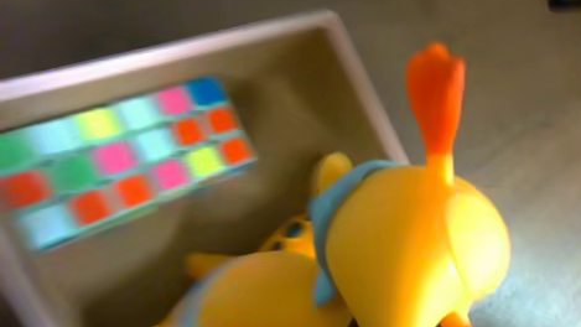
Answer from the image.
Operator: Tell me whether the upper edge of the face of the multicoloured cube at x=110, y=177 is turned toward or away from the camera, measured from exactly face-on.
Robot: Away.
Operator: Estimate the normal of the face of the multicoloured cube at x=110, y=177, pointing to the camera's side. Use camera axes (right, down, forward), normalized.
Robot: x=0.30, y=-0.25, z=-0.92
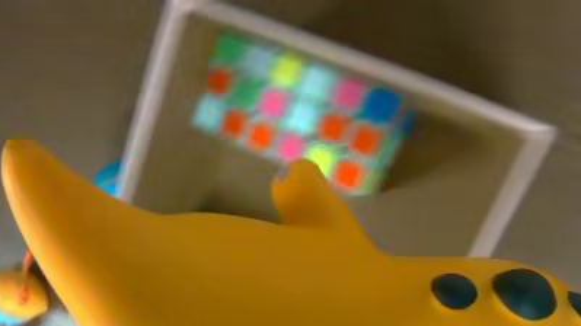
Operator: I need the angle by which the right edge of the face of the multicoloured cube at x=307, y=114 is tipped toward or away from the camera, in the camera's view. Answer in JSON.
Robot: {"direction": "toward", "degrees": 19}
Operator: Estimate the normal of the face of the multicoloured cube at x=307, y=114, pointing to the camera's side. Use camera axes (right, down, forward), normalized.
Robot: x=-0.35, y=-0.08, z=-0.93
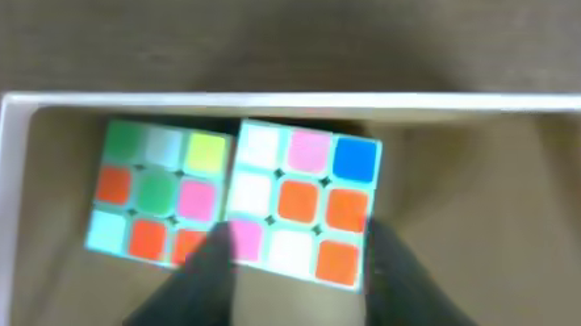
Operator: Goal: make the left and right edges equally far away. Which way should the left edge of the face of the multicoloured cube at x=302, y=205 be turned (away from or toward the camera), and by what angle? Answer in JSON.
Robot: {"turn": "toward", "degrees": 7}
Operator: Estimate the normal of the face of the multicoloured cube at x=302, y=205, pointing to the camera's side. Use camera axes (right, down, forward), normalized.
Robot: x=-0.15, y=0.04, z=-0.99
